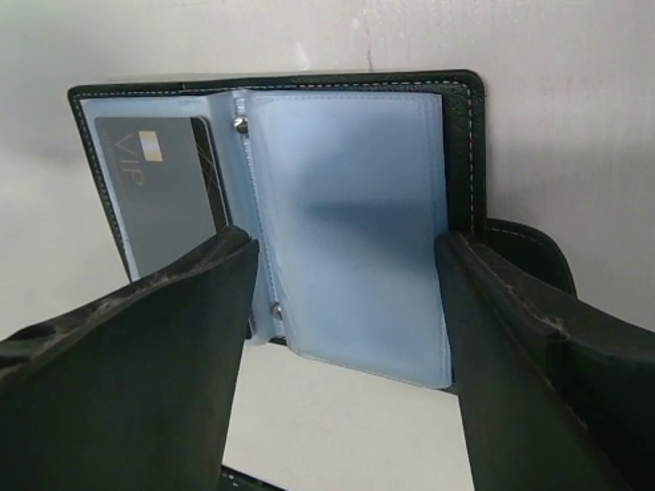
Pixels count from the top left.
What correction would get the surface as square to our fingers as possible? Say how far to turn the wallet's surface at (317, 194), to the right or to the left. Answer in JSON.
{"turn": "right", "degrees": 27}
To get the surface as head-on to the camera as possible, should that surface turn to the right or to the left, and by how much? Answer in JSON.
{"turn": "right", "degrees": 31}
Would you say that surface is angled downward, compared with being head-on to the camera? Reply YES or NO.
YES
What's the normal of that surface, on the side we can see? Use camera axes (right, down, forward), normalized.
(-0.46, 0.46, -0.76)
